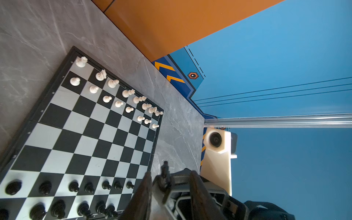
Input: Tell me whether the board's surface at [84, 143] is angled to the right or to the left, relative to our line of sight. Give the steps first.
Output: Normal (right, down, forward): x=0.82, y=-0.08, z=-0.57
Result: to the right
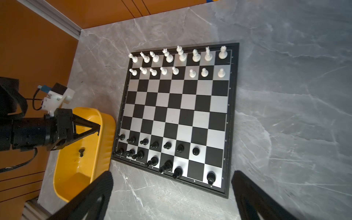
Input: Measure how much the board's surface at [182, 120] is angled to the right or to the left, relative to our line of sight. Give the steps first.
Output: Normal (right, down, forward): x=-0.33, y=-0.16, z=-0.93
Result: to the left by 16°
